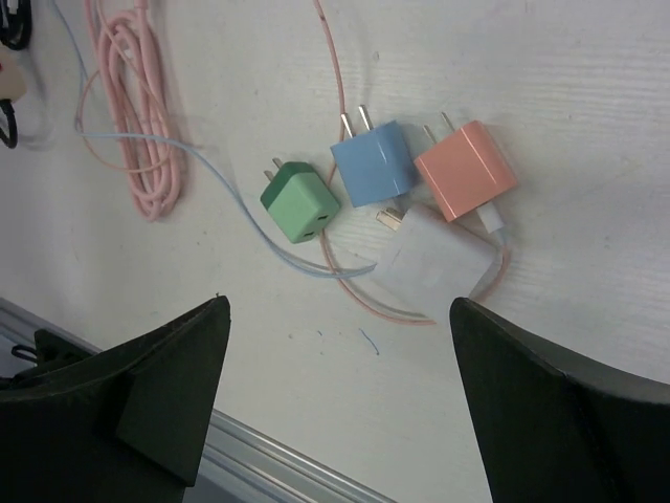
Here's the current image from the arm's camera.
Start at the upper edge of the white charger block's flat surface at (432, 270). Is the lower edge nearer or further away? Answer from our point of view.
further away
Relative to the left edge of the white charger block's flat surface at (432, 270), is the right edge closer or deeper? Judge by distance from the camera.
closer
